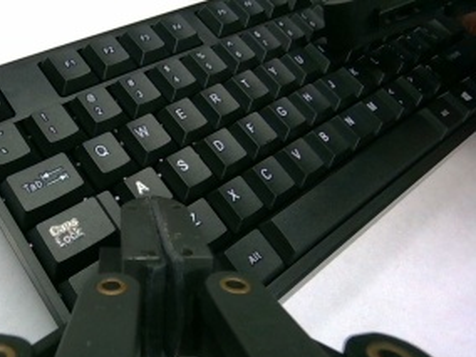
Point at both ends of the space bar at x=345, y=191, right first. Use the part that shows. x=434, y=121 and x=273, y=249
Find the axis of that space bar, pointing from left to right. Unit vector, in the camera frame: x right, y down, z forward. x=0.64, y=-0.42, z=0.65
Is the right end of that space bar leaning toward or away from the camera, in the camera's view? away
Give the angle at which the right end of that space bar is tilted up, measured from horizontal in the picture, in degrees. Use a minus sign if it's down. 38
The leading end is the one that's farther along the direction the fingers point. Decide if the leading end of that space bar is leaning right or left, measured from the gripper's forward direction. right
